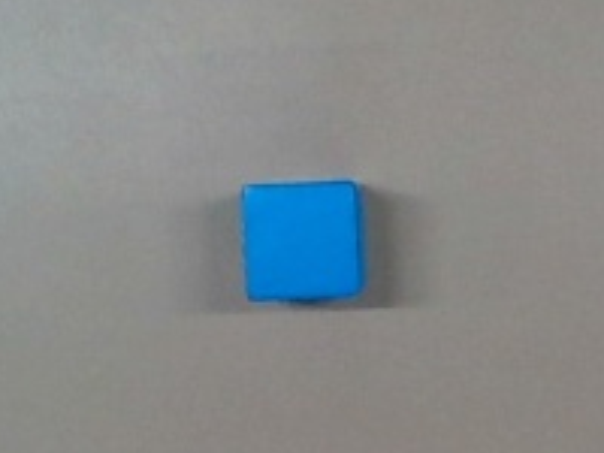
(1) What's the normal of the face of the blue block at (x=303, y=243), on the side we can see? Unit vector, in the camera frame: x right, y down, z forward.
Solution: [-0.10, -0.03, -0.99]
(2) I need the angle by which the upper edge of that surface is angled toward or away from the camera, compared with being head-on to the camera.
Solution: 1° away
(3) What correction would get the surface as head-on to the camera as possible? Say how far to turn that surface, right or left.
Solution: turn it 6° right
